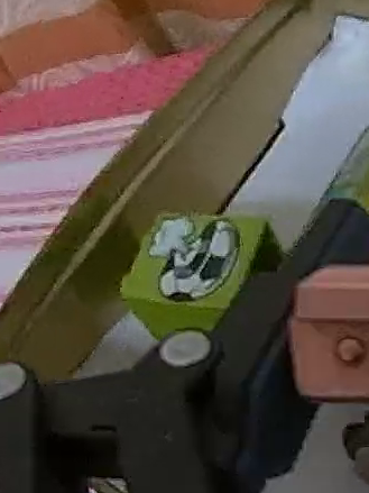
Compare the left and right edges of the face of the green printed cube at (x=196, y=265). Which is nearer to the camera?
the right edge
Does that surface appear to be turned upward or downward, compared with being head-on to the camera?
upward
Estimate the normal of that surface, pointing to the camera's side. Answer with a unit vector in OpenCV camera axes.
(-0.44, -0.62, -0.65)
